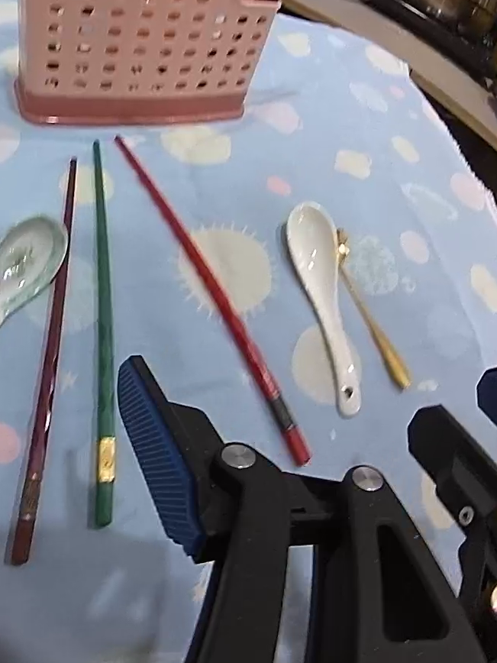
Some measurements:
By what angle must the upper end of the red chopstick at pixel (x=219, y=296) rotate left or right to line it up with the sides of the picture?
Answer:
turn it right by 30°
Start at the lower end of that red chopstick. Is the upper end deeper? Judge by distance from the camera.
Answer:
yes
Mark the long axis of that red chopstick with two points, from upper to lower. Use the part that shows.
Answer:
(x=115, y=136) and (x=305, y=464)
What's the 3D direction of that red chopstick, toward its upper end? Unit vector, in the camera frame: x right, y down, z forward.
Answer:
[-0.50, -0.83, 0.22]
